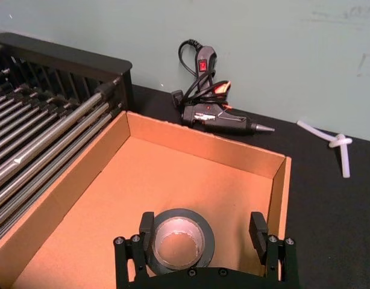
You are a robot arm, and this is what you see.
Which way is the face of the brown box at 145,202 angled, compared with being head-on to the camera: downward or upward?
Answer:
Upward
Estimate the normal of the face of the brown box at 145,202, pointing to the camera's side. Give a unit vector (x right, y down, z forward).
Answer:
(0.02, -0.71, -0.70)
